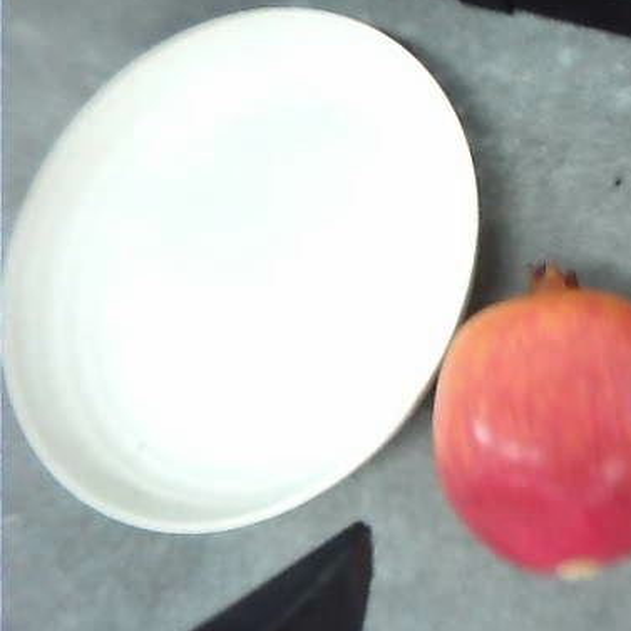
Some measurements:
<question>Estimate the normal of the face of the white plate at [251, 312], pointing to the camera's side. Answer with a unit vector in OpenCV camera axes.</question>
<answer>(-0.52, -0.29, -0.80)</answer>
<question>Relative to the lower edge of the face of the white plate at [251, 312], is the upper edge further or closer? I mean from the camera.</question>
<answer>further</answer>
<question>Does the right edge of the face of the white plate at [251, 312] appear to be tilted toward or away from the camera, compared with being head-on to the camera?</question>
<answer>toward</answer>
